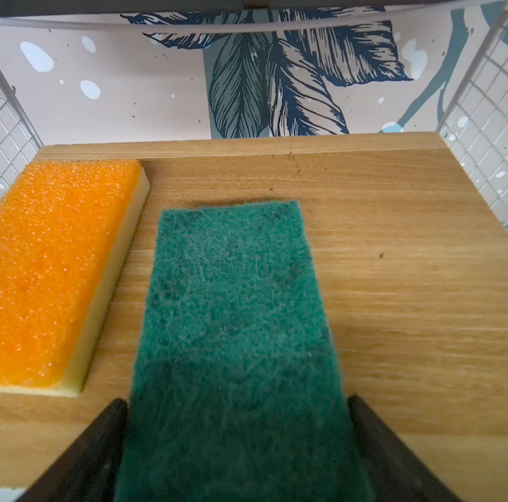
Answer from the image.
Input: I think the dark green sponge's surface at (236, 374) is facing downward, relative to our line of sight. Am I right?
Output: No
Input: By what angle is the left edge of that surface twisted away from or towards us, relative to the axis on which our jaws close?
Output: Away by 3°
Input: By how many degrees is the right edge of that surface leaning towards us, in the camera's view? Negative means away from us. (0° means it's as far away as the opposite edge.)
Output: 3
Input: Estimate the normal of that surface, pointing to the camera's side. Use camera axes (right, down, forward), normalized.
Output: (0.00, -0.60, -0.80)
